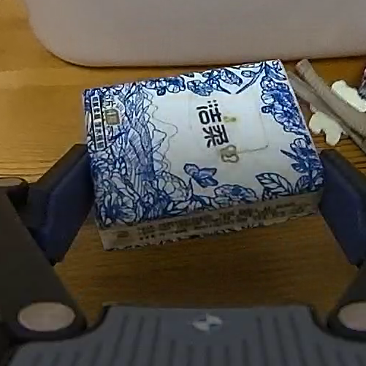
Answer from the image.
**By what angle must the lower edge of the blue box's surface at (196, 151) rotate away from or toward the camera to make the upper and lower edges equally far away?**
turn it 29 degrees away from the camera

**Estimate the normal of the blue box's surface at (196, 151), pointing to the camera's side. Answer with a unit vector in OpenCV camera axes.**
(-0.03, -0.44, -0.90)

